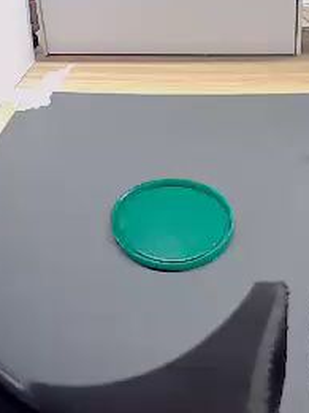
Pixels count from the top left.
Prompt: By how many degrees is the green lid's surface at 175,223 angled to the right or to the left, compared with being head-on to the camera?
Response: left by 11°

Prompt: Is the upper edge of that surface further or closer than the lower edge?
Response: further

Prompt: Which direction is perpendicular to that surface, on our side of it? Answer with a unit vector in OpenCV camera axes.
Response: [-0.16, -0.72, -0.68]

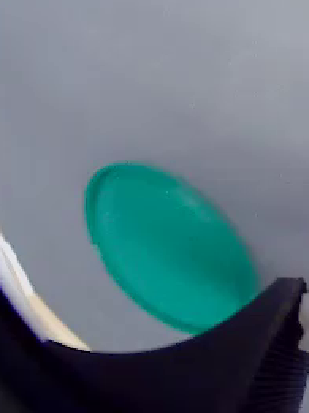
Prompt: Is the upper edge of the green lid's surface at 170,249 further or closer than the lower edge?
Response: closer

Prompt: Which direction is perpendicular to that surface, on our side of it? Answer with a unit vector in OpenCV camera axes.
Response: [-0.54, 0.33, -0.77]

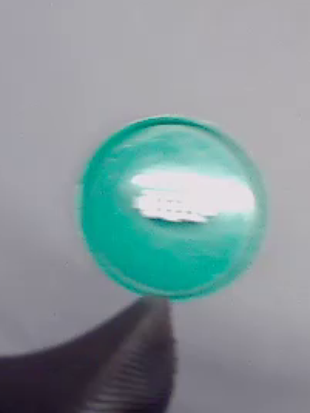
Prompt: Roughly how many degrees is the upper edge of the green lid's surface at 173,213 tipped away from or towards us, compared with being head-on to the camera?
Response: 0°

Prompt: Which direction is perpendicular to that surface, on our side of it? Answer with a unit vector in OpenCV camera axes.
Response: [-0.14, -0.02, -0.99]

